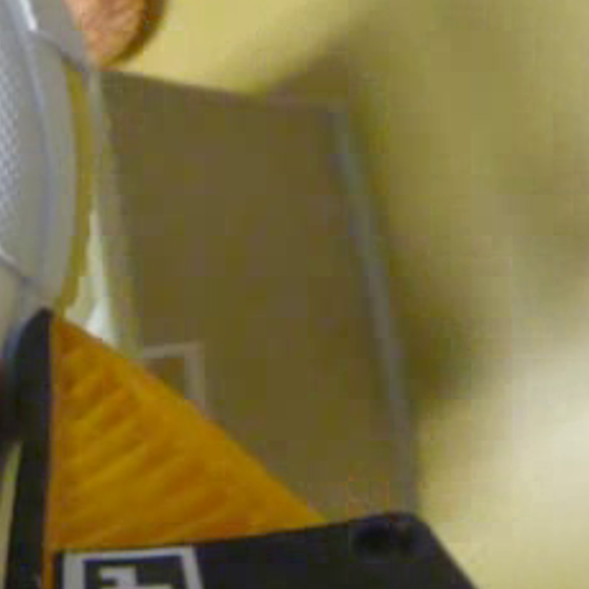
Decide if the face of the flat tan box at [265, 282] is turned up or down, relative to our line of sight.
up

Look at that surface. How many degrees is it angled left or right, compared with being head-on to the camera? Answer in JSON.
{"direction": "right", "degrees": 52}

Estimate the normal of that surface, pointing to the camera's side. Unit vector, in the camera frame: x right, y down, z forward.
[0.80, -0.16, -0.58]

